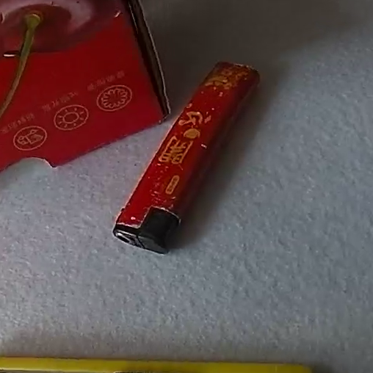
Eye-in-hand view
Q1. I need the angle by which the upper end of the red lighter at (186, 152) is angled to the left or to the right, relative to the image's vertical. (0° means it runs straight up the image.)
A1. to the right by 31°

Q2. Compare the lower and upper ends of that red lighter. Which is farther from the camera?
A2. the upper end

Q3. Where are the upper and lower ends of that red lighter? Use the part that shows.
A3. (244, 63) and (135, 247)

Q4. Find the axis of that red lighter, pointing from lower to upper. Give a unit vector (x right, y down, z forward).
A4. x=0.42, y=-0.81, z=0.40

